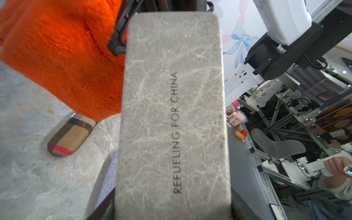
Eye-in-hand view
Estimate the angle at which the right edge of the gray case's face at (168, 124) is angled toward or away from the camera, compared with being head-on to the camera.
4 degrees toward the camera.

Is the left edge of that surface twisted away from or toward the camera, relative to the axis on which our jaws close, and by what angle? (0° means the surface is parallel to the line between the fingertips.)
2 degrees away from the camera.

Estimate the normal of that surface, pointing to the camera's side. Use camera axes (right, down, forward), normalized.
[-0.01, -0.20, -0.98]

